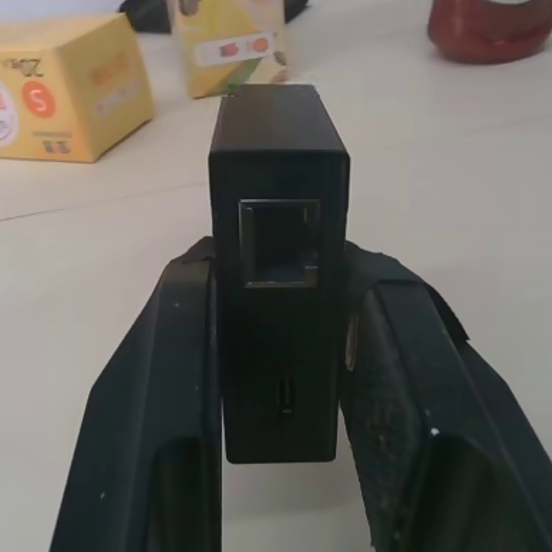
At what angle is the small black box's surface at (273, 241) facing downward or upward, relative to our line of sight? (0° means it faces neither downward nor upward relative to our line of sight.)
Down by 17°
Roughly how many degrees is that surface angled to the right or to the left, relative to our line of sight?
Right by 1°
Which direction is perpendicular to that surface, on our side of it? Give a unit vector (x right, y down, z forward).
(0.01, 0.36, -0.93)
